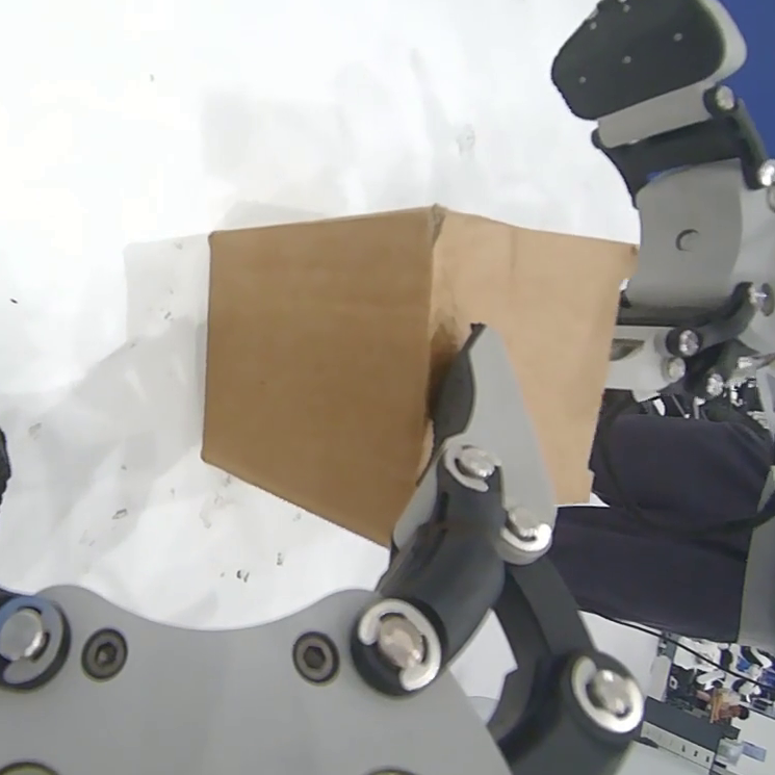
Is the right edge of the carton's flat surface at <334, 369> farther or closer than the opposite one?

Closer.

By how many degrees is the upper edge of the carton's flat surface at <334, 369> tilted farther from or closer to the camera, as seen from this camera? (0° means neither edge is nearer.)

6° closer.

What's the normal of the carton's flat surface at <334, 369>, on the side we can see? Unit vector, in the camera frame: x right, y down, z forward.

x=-0.54, y=0.11, z=-0.84

